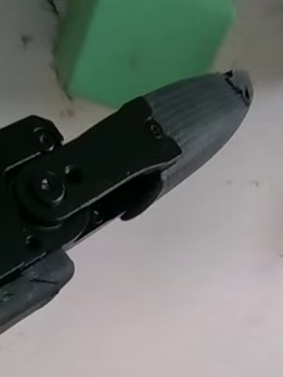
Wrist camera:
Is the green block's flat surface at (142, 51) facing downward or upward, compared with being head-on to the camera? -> down
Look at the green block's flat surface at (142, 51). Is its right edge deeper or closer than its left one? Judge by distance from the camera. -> deeper
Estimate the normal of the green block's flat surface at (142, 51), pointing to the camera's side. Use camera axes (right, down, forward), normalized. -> x=0.20, y=0.52, z=-0.83
